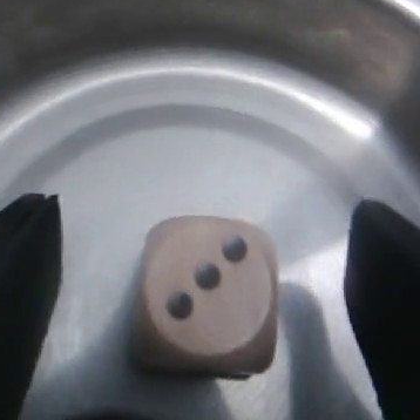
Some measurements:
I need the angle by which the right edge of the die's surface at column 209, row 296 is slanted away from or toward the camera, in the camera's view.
6 degrees away
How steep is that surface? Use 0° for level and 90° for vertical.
6 degrees
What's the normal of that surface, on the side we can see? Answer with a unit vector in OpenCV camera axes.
[0.11, -0.24, -0.96]
